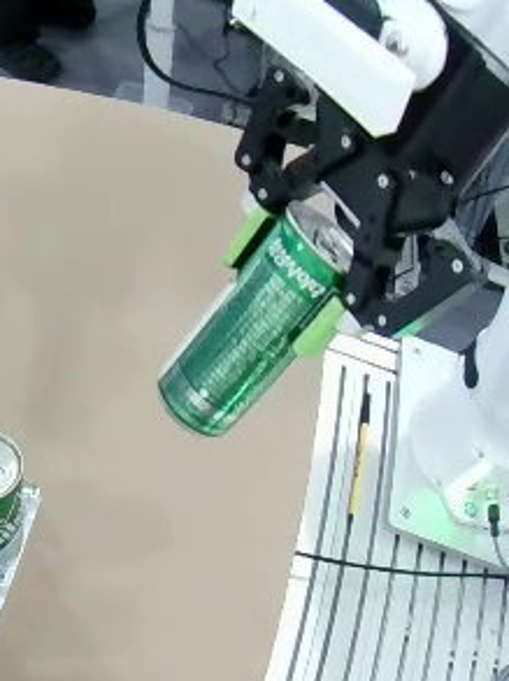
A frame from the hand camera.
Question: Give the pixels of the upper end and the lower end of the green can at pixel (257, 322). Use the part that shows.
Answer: (330, 222) and (181, 421)

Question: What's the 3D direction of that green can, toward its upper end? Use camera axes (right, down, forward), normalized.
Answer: (0.55, -0.67, -0.51)

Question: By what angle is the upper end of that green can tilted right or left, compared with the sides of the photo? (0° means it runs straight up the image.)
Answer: 37° right

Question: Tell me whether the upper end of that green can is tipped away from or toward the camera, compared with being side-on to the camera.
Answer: toward

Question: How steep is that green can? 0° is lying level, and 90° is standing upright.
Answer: 66°

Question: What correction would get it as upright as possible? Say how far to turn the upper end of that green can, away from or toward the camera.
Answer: turn it 20° toward the camera

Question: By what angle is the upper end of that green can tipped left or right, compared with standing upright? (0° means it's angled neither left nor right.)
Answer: 15° right

